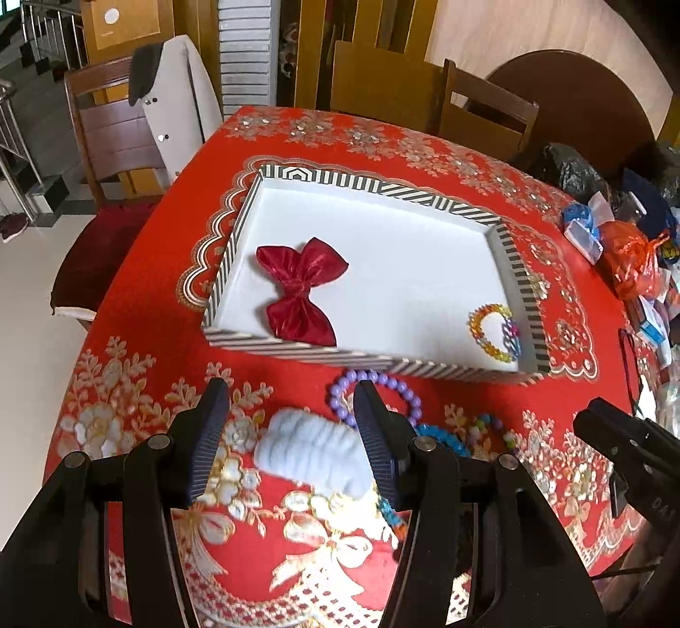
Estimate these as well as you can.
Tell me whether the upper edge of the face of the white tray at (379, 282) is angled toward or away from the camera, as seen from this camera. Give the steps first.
Normal (right, down, forward): (0.19, -0.50, -0.84)
Result: away
